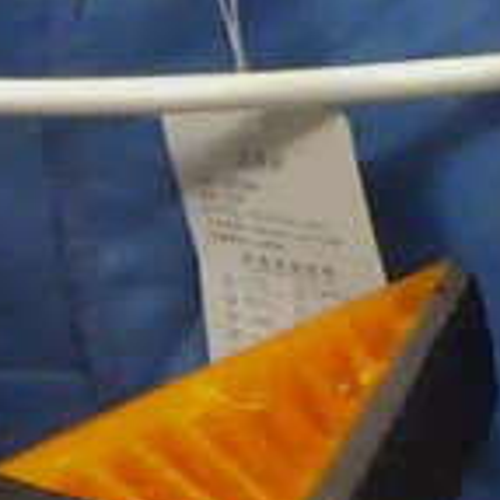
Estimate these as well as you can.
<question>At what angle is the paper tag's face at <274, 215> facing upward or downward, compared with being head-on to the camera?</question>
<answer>24° down</answer>
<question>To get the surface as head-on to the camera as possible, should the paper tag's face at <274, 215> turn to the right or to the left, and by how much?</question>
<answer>turn it 21° right</answer>
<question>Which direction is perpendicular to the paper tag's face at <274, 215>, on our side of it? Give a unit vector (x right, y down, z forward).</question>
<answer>(-0.34, 0.41, -0.84)</answer>
